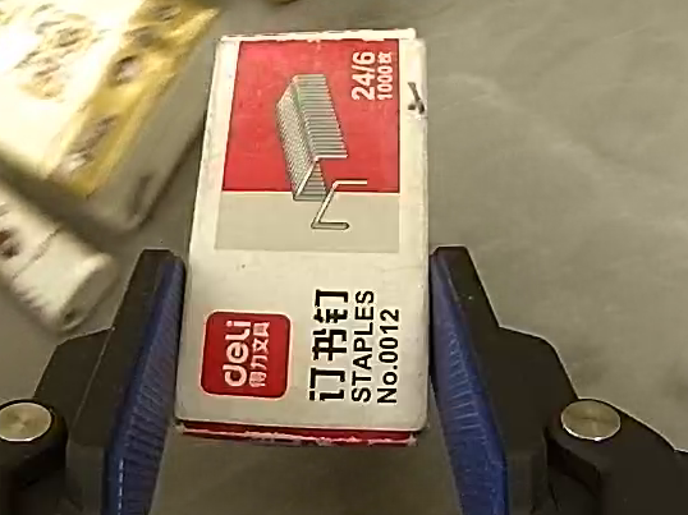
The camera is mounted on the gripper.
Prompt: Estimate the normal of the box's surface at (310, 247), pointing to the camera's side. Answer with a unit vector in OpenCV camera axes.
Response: (-0.06, -0.30, -0.95)

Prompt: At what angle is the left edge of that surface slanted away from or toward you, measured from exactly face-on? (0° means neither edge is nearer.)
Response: Away from me by 6 deg.

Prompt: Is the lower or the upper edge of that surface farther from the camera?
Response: The upper edge.

